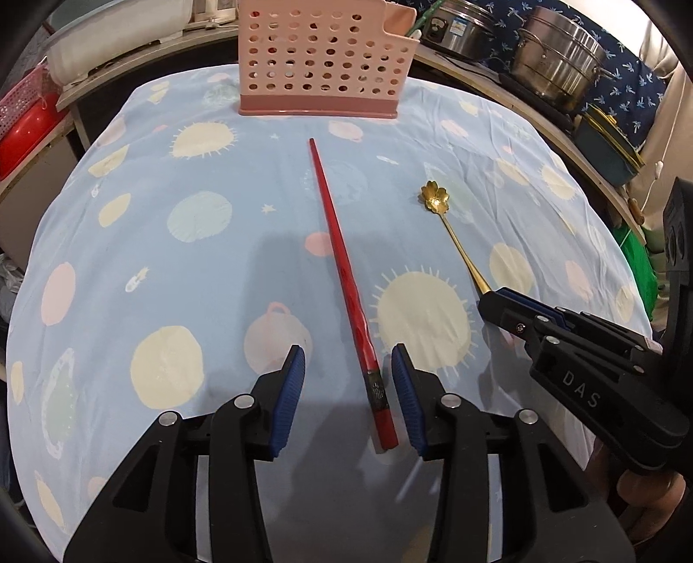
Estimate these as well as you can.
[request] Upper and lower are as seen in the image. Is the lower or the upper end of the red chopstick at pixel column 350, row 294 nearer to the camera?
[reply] Lower.
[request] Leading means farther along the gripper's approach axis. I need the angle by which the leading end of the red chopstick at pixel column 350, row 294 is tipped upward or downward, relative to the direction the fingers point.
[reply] Up by 46 deg.
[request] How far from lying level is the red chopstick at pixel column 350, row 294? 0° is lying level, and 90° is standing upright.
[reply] 1 deg.
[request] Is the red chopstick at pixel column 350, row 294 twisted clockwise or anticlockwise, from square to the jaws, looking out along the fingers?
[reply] Anticlockwise.
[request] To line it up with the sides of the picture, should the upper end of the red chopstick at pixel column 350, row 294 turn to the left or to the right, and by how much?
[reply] Turn it right by 14 deg.
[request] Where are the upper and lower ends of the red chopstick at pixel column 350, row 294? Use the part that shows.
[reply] column 311, row 138 and column 390, row 449
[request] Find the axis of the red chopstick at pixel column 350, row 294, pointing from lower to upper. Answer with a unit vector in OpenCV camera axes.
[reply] (-0.22, -0.86, 0.47)
